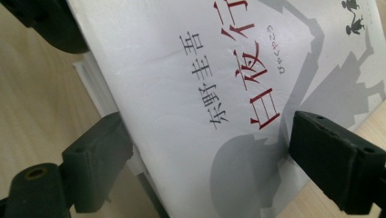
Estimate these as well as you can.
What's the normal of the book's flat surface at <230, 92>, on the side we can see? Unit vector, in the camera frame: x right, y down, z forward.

[0.42, -0.03, -0.90]

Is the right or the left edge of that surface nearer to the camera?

the left edge

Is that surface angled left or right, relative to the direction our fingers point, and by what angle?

right by 26 deg

